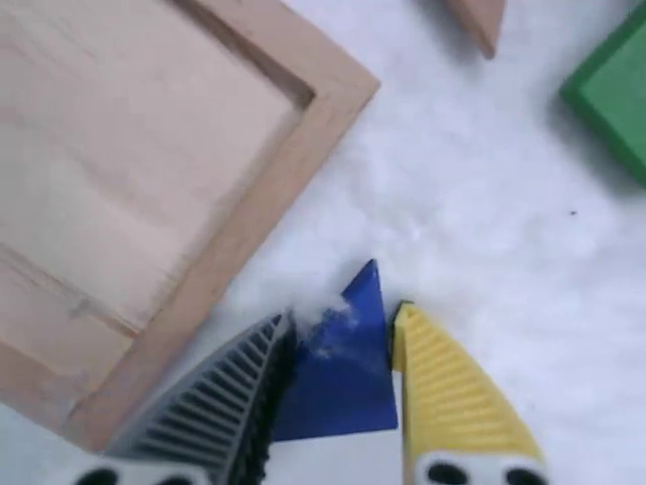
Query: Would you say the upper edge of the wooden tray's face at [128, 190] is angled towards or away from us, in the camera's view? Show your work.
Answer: Normal (right, down, forward): (-0.10, 0.32, -0.94)
Result: Towards us
